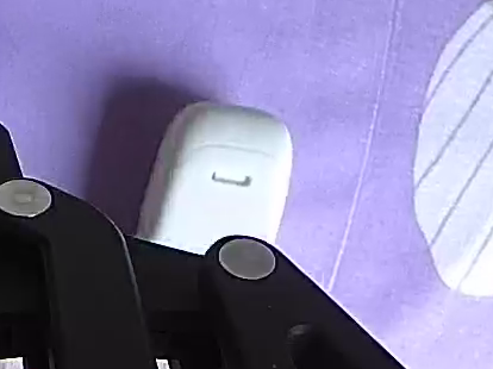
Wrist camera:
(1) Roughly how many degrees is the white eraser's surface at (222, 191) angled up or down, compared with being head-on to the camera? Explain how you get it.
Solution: Normal (right, down, forward): x=0.28, y=0.11, z=-0.95
Result: Down by 7 degrees
